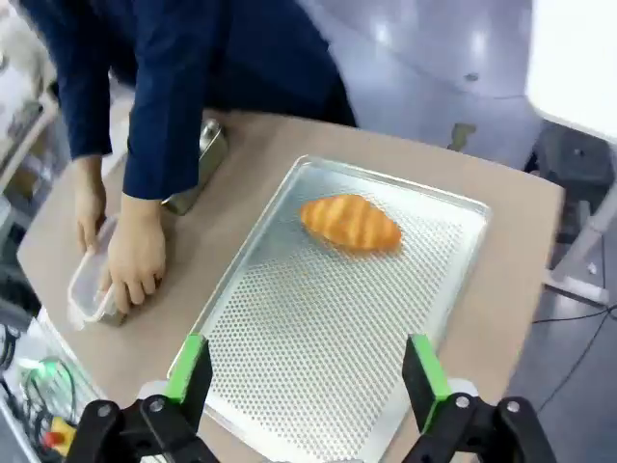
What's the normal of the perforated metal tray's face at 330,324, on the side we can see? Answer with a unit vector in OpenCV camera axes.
(-0.32, -0.47, -0.83)
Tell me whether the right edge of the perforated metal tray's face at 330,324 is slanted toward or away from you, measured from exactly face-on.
Toward.
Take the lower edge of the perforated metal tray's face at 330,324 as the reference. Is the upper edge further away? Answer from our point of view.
Yes.
